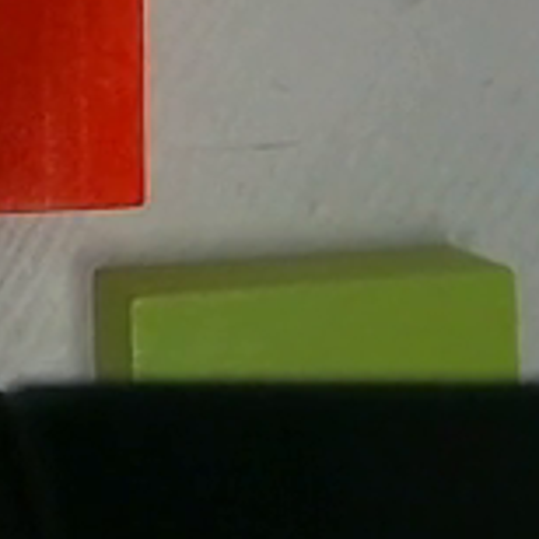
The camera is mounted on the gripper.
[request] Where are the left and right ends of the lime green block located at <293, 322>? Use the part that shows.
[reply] <92, 327> and <519, 316>
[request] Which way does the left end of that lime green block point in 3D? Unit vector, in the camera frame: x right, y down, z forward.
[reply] [-0.90, 0.06, -0.42]
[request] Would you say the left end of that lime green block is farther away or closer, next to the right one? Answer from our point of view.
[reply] closer
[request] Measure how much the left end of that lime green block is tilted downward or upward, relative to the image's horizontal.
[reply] down by 1 degree
